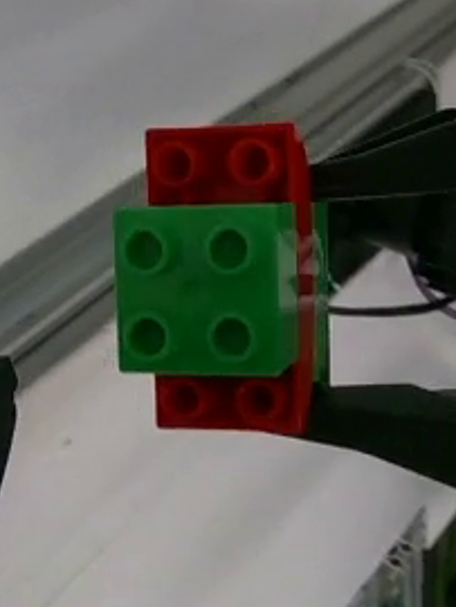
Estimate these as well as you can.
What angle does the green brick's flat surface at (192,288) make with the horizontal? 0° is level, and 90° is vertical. 67 deg
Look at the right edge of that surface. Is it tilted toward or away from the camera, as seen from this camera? toward
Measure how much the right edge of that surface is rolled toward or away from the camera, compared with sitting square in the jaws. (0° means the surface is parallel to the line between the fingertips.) 11 deg toward
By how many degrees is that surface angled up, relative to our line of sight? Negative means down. -6
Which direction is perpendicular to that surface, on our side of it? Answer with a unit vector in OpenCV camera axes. x=-0.26, y=0.12, z=-0.96
